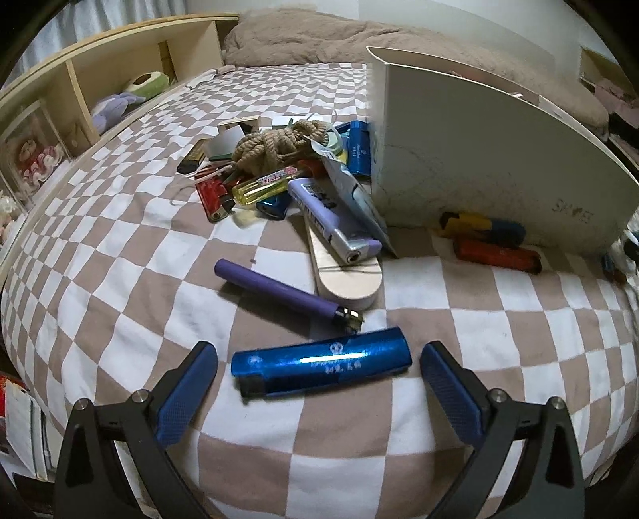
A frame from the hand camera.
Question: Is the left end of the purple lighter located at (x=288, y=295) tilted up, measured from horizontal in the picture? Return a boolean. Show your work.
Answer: Ends: left (x=215, y=264); right (x=361, y=325)
Result: true

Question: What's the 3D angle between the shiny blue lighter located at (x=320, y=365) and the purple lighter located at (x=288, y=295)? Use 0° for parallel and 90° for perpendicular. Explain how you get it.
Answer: Ends: right (x=408, y=343); left (x=232, y=378)
Axis, left to right (right, down, forward): [0.98, -0.14, 0.16]
Other ends: right (x=361, y=325); left (x=215, y=264)
Other axis, left to right: [0.92, 0.33, -0.22]
Result: 36°

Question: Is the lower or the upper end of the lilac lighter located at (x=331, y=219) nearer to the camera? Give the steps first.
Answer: Ends: lower (x=367, y=262); upper (x=294, y=177)
Axis, upper to lower (right, down, forward): [0.46, 0.68, -0.57]
Result: lower

